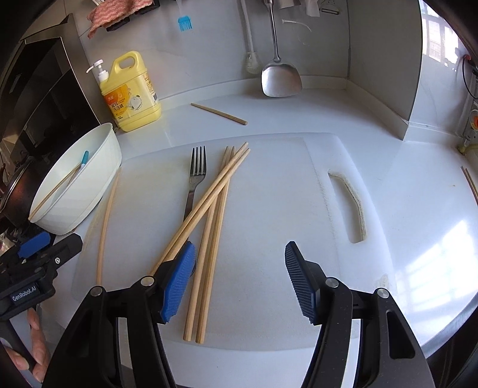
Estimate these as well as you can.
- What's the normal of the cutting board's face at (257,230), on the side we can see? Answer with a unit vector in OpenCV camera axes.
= (-0.16, -0.63, -0.76)
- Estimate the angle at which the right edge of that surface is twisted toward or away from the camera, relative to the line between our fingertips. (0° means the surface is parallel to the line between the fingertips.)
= Toward the camera by 9 deg.
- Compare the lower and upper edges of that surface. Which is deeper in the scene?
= The upper edge.
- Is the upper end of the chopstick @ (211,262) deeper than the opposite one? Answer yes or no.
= Yes.
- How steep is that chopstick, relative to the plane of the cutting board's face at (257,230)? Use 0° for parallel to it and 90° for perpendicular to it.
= 1 deg.
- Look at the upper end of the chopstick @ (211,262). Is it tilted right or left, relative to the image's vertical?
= Right.
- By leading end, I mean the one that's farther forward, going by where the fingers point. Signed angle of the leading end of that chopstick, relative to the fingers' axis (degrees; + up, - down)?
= 40
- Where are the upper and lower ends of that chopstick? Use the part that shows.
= (226,179) and (200,343)
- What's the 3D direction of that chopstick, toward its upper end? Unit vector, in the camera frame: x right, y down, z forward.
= (0.10, -0.78, 0.62)
